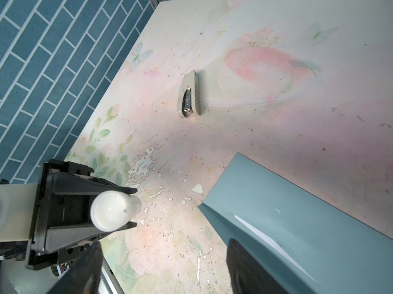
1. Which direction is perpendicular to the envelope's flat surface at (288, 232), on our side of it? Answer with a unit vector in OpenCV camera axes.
(-0.33, -0.36, -0.87)
